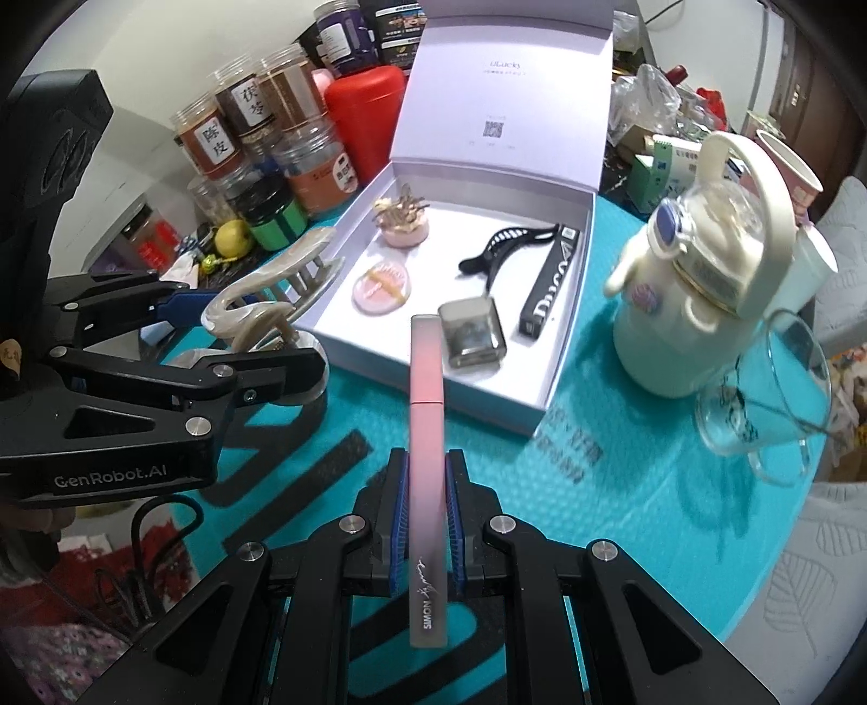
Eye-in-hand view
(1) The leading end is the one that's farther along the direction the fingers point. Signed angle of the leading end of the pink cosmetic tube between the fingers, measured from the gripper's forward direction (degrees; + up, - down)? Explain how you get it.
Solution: Ends: upper (426, 315); lower (429, 647)
Axis, lower to upper (right, down, forward): x=-0.01, y=-0.89, z=0.46
Fingers: x=-0.02, y=-0.21, z=0.98
Result: 50
